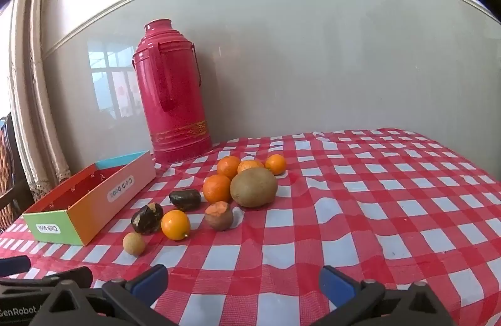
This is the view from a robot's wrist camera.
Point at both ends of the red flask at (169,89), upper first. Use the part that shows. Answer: (157,20) and (185,160)
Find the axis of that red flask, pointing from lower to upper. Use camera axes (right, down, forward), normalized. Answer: [-0.13, -0.93, -0.34]
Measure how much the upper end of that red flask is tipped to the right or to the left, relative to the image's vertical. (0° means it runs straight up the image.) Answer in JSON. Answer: {"direction": "left", "degrees": 11}
